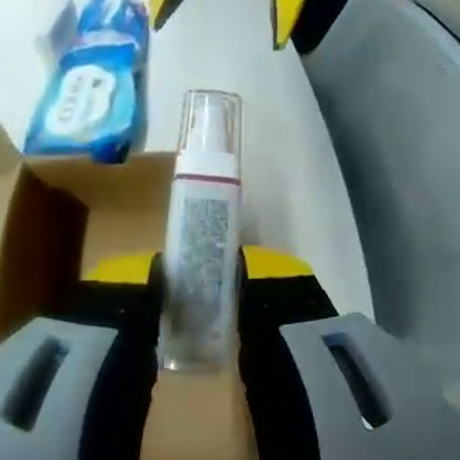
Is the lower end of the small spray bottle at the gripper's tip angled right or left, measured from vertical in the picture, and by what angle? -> left by 4 deg
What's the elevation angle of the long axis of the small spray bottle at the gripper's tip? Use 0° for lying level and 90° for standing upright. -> 9 deg
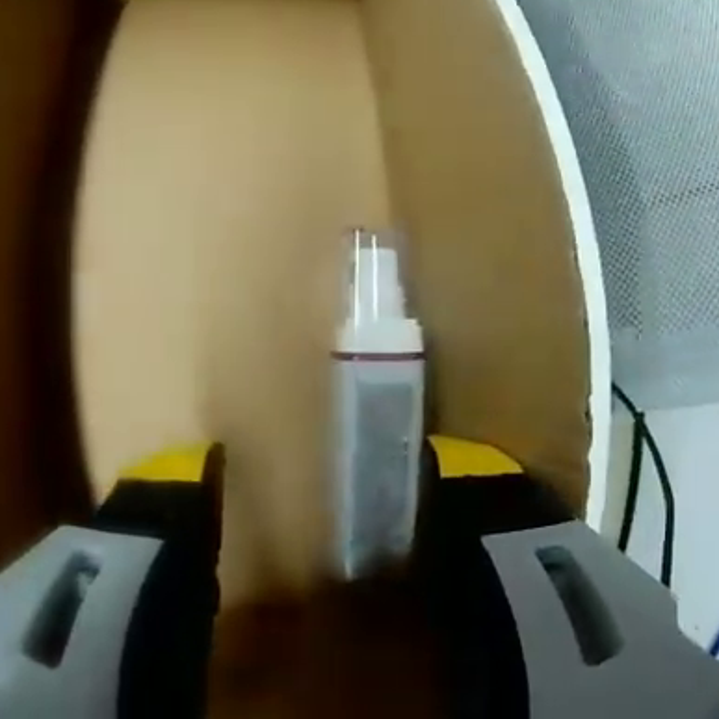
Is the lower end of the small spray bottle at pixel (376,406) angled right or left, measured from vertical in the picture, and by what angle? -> left by 1 deg
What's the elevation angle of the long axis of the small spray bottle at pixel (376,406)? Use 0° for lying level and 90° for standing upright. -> 3 deg
